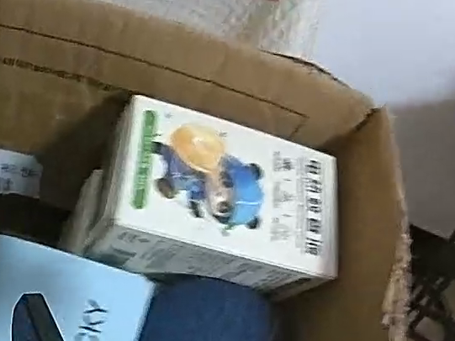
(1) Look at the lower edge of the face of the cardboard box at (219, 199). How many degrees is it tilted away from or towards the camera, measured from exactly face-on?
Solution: 24 deg towards
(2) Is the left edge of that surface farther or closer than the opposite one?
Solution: closer
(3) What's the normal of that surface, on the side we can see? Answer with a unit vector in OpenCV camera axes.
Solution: [0.46, -0.41, -0.79]
